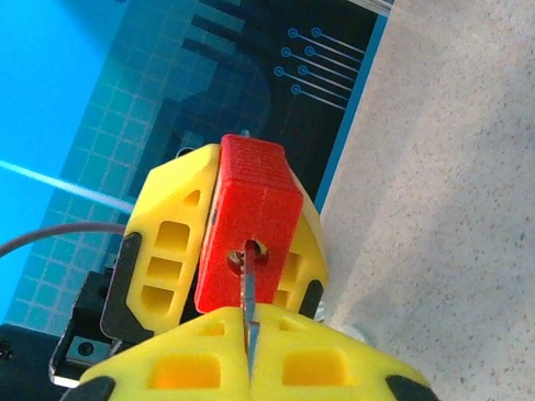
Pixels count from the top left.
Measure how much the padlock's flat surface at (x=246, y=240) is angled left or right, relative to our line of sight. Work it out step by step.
Normal (right, down, forward): (0.08, 0.33, -0.94)
Result: 2 degrees right
